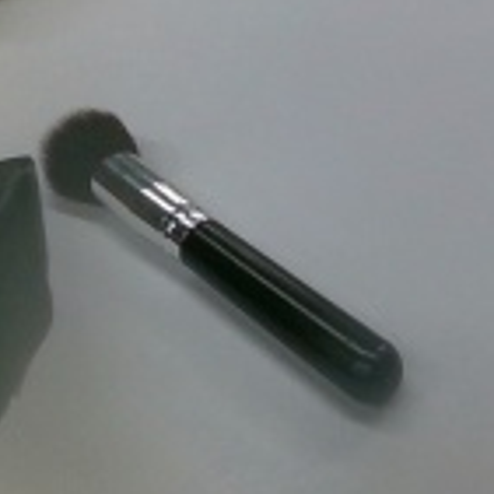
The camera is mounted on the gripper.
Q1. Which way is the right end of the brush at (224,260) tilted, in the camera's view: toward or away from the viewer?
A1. Toward

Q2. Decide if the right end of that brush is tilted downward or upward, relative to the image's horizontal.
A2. Down

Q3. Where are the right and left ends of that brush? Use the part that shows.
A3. (394,389) and (52,129)

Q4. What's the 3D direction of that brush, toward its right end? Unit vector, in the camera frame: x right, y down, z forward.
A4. x=0.63, y=0.46, z=-0.63

